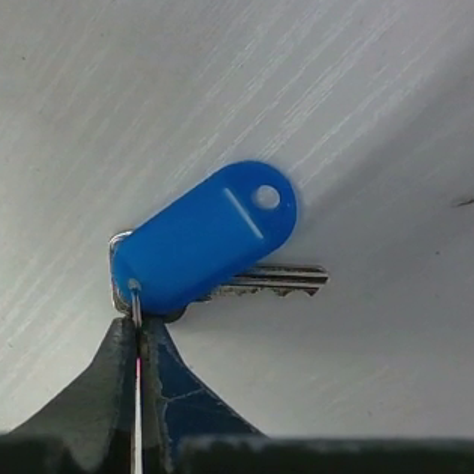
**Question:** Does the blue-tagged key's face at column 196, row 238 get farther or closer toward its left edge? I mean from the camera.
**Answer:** farther

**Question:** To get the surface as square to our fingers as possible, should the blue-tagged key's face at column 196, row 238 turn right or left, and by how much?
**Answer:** turn it right by 23°

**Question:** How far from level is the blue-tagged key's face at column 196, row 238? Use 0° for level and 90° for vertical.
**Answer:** 12°

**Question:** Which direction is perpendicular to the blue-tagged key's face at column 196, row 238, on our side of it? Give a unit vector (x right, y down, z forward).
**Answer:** [-0.17, 0.21, -0.96]

